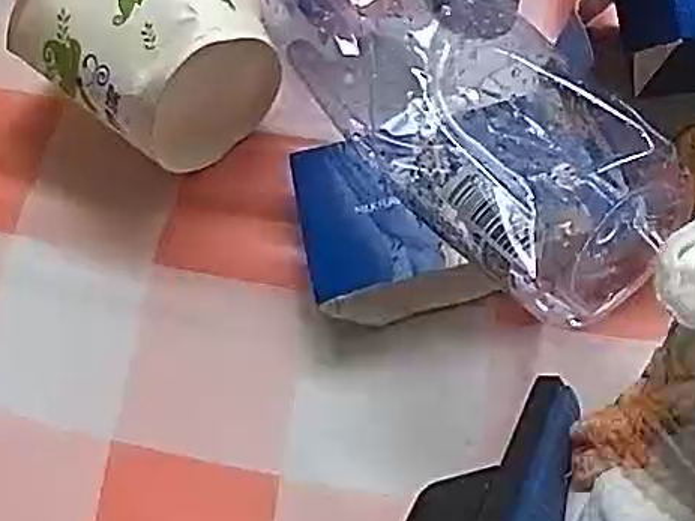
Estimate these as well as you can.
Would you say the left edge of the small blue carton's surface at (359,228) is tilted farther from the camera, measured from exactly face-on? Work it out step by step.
Normal (right, down, forward): x=-0.26, y=-0.42, z=-0.87
Result: Yes
